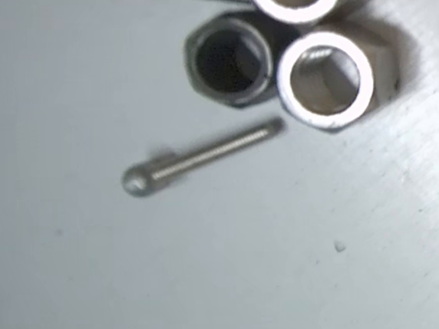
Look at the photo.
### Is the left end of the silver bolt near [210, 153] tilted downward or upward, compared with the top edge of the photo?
down

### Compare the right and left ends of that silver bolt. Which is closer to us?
right

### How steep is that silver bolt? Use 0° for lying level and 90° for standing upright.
5 degrees

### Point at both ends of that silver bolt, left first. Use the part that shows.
[123, 187] and [284, 124]

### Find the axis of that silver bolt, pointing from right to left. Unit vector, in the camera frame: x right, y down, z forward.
x=-0.76, y=0.32, z=0.57

